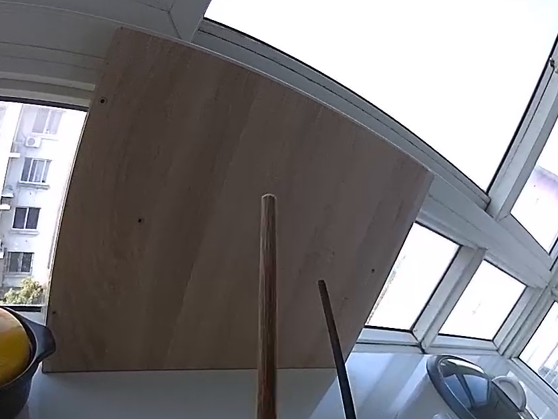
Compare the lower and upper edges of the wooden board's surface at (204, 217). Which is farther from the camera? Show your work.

Normal (right, down, forward): (0.54, 0.29, -0.79)
Result: Lower

